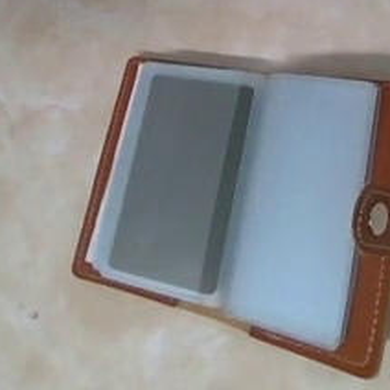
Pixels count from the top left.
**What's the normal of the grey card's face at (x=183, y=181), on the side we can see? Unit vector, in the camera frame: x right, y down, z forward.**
(-0.52, -0.08, -0.85)

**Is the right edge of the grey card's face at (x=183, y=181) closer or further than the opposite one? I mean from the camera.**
Closer.

